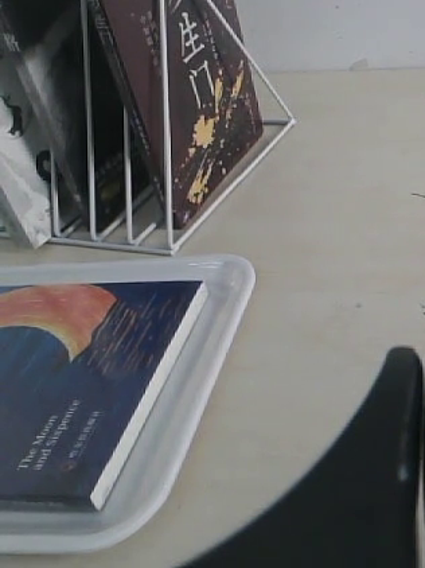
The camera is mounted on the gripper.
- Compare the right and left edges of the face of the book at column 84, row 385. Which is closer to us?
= the right edge
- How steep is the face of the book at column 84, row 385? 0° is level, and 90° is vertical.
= 3°
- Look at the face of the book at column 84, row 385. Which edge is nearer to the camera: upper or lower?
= the lower edge
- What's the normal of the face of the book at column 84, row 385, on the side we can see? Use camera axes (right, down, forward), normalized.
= x=-0.25, y=-0.78, z=-0.57
